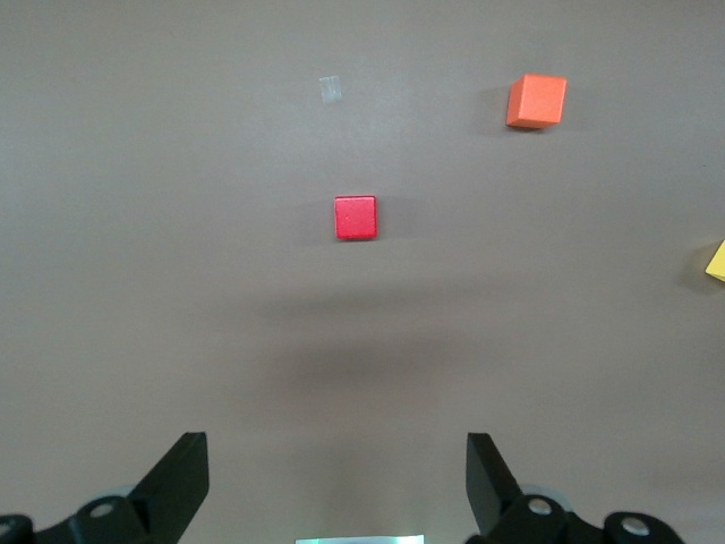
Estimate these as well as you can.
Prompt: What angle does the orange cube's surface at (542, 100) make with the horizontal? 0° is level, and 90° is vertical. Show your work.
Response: Normal (right, down, forward): [0.00, 0.24, -0.97]
Up: [0.00, 0.19, -0.98]
Result: 3 degrees

